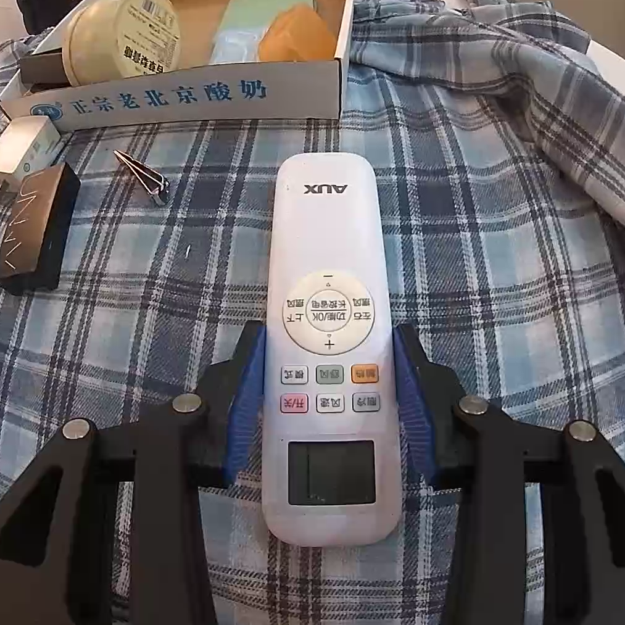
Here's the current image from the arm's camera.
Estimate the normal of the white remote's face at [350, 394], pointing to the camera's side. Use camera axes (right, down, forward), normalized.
(-0.07, -0.34, -0.94)
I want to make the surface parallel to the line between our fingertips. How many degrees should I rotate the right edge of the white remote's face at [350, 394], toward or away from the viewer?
Turn it away from the viewer by 3 degrees.
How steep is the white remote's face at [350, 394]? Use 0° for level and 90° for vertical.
1 degree.
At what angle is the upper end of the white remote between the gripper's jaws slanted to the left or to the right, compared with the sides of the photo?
To the left by 2 degrees.
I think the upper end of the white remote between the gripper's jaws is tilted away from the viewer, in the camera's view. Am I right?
Yes.
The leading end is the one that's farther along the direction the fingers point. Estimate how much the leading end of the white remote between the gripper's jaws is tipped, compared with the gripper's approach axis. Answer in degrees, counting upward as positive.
43
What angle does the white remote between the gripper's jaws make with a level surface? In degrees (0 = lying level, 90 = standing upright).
1 degree.
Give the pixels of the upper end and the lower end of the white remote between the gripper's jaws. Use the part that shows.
[323, 153] and [334, 546]
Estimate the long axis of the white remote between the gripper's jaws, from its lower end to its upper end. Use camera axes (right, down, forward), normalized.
(-0.01, -0.94, 0.34)
